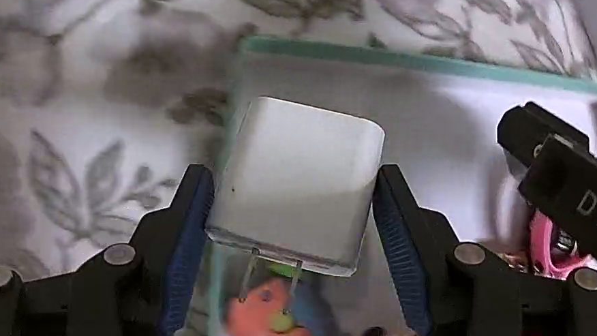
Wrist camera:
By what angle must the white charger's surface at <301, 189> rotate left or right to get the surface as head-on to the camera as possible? turn it 6° left
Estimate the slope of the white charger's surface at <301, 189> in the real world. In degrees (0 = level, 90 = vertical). 7°
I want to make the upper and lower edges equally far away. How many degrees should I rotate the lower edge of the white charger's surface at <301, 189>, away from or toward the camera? turn it 4° away from the camera
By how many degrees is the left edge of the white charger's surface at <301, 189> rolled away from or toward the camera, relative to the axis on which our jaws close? 4° toward the camera
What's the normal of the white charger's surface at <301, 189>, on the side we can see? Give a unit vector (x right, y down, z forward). x=0.10, y=-0.12, z=-0.99
